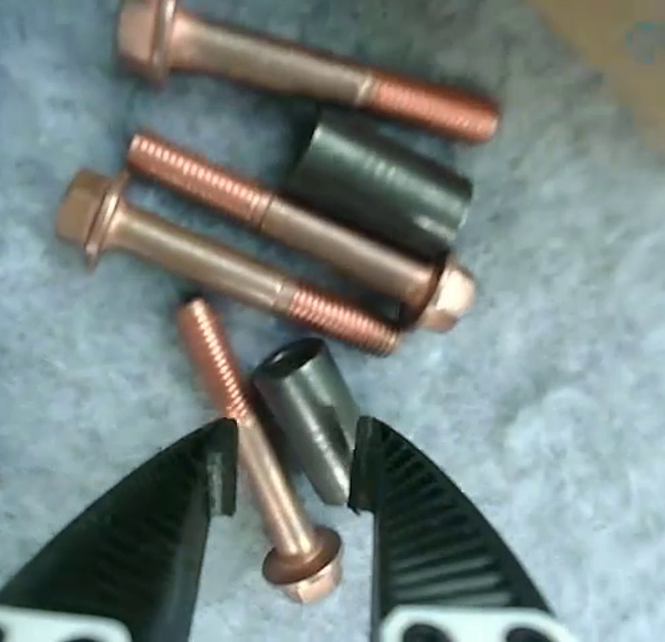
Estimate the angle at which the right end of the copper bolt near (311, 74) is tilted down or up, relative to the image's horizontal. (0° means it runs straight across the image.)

Down by 14°

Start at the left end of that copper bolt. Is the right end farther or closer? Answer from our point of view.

Farther

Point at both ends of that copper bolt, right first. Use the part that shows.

(499, 121) and (118, 24)

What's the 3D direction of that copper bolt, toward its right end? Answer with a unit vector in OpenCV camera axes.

(0.94, 0.15, 0.29)

